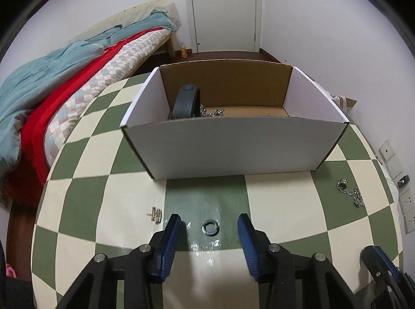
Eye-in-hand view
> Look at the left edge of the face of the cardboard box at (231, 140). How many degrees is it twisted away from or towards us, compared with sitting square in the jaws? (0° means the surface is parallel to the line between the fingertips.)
2° towards us
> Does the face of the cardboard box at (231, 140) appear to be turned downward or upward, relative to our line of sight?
downward
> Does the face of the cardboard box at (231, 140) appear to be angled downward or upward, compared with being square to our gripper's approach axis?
downward
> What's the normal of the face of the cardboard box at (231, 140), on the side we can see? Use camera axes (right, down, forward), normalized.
x=0.03, y=0.78, z=-0.63
